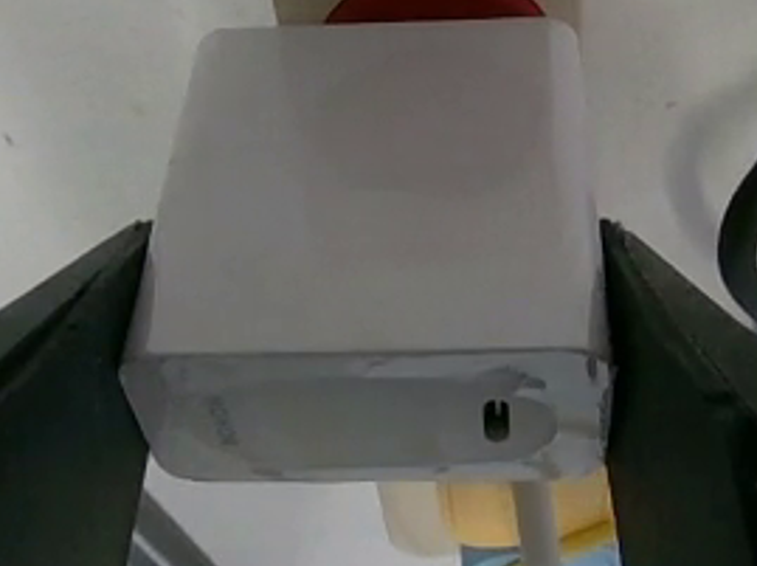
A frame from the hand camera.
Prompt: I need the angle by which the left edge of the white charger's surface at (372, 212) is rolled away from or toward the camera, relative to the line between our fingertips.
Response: 3 deg away

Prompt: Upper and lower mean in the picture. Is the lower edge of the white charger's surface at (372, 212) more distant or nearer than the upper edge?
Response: nearer

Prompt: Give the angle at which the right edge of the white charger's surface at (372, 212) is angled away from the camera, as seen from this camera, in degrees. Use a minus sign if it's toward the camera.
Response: -7

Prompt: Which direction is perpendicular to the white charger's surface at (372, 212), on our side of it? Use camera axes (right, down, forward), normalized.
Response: x=-0.09, y=-0.58, z=-0.81

